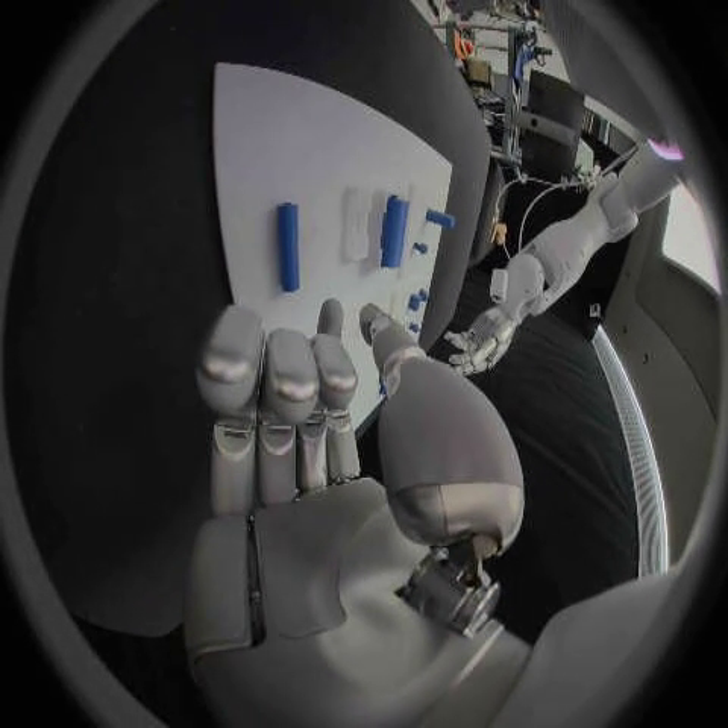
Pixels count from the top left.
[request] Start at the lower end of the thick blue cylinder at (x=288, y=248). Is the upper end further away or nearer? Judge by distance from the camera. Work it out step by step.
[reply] Ends: upper (x=287, y=203); lower (x=291, y=291)
Axis, lower to upper (right, down, forward): (0.11, -0.75, -0.65)
Result: nearer
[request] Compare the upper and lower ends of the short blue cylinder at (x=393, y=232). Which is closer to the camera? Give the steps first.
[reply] Ends: upper (x=397, y=196); lower (x=389, y=267)
Axis, lower to upper (right, down, forward): (0.08, -0.75, -0.66)
Result: upper
